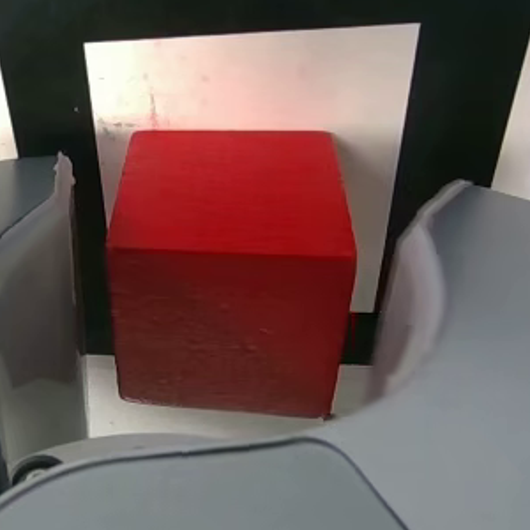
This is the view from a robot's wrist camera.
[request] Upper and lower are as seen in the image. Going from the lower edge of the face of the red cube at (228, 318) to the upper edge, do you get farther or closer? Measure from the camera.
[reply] closer
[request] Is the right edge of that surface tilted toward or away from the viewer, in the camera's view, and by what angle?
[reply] toward the viewer by 4 deg
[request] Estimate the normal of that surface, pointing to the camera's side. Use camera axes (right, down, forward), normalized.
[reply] (0.00, 0.61, -0.79)
